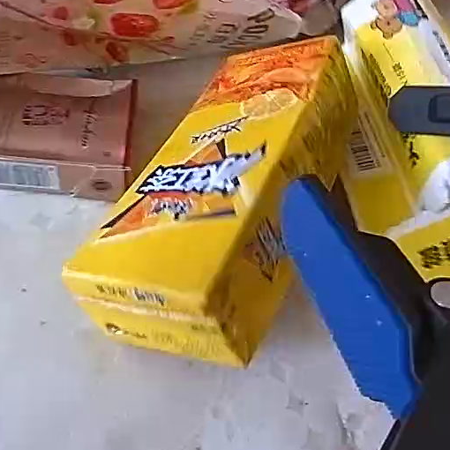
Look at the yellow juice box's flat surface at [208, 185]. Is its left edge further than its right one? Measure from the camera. Yes.
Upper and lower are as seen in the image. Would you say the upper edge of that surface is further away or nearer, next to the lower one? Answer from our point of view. Further away.
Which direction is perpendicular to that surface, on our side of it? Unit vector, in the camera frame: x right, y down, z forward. x=-0.24, y=-0.68, z=-0.69
